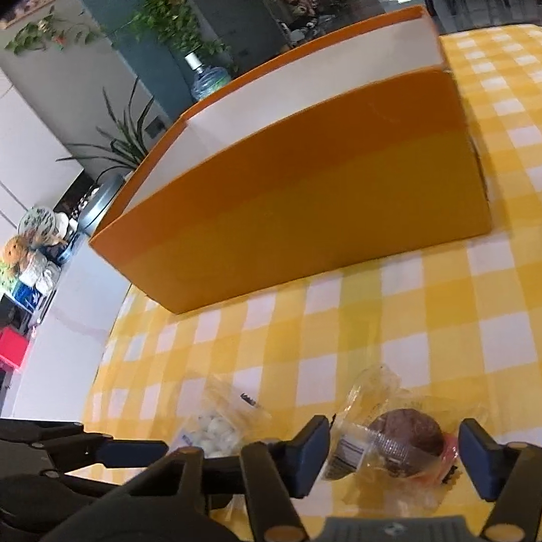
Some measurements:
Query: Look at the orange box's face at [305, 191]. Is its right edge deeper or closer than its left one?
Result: closer
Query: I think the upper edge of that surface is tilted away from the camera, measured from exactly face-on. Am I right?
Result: nope
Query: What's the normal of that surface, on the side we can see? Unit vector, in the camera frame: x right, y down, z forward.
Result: (-0.20, 0.76, -0.62)
